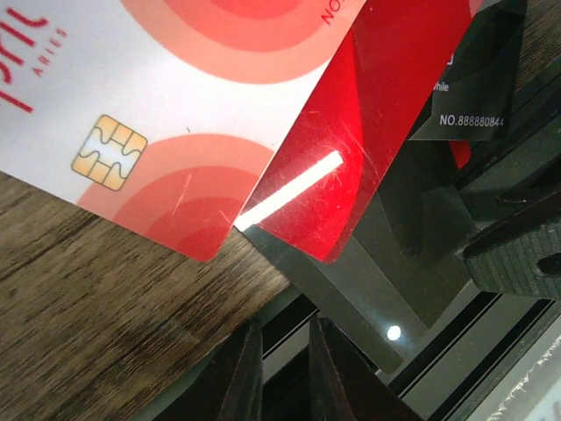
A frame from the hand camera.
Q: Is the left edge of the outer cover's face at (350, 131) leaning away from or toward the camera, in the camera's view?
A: toward the camera
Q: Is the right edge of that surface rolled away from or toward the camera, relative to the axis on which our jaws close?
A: away from the camera
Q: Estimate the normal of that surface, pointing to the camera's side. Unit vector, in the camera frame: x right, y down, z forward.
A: (0.42, 0.23, -0.88)
